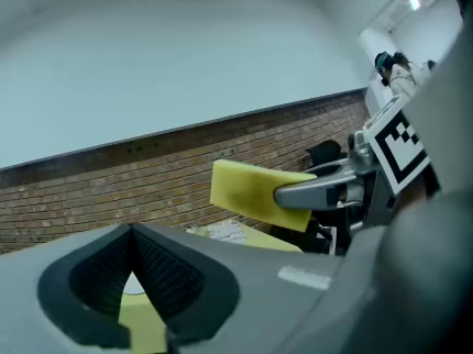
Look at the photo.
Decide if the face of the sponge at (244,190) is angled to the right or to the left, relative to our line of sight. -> left
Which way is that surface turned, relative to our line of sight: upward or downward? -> down
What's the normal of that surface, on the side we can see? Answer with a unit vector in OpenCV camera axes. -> x=-0.36, y=0.22, z=-0.91
